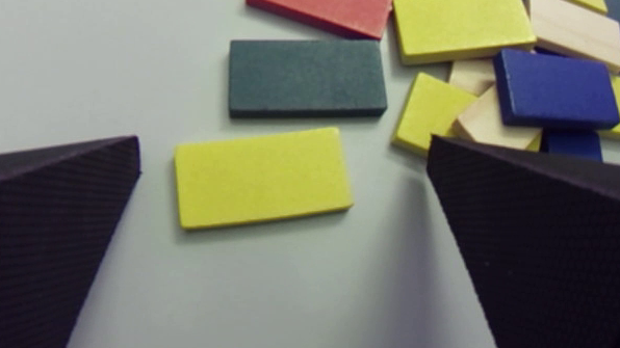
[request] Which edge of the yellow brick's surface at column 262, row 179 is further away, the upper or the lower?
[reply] upper
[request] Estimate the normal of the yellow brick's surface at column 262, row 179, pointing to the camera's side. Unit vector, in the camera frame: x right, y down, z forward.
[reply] [0.12, -0.22, -0.97]
